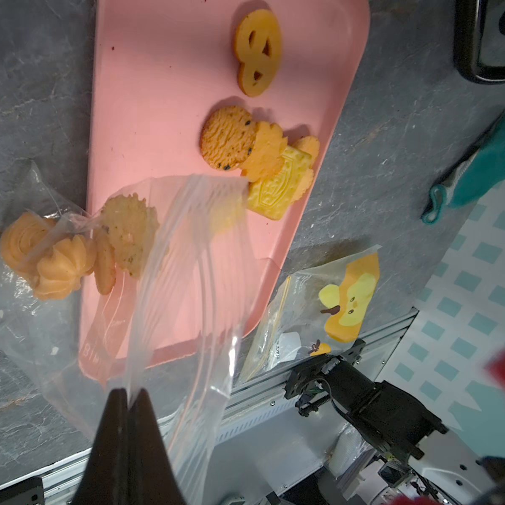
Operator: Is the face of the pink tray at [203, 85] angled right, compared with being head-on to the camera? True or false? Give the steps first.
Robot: Normal (right, down, forward): (0.70, 0.45, -0.56)
Result: true
